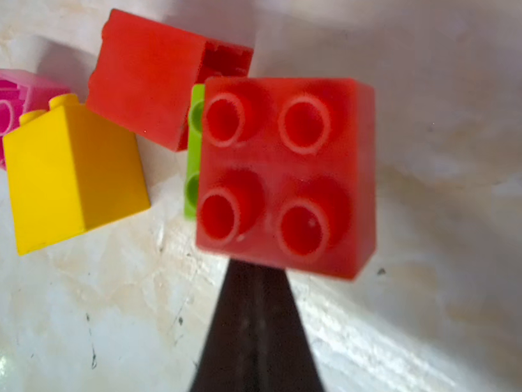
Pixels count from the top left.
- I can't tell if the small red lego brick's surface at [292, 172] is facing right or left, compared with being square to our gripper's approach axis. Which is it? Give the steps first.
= Normal (right, down, forward): (-0.40, 0.14, -0.91)
Fingers: (0.00, -0.72, 0.69)
Result: Left.
